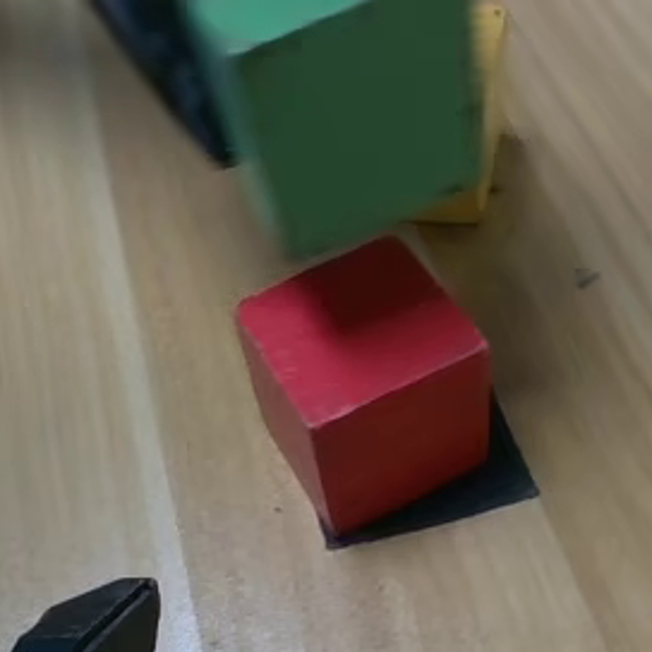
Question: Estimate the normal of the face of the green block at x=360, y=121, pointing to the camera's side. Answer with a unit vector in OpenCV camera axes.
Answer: (0.25, 0.50, -0.83)

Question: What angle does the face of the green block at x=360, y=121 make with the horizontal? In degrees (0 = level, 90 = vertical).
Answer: 78°

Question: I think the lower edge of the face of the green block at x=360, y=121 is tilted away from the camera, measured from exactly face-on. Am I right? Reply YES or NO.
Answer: YES

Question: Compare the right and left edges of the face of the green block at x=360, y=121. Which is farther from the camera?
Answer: the right edge

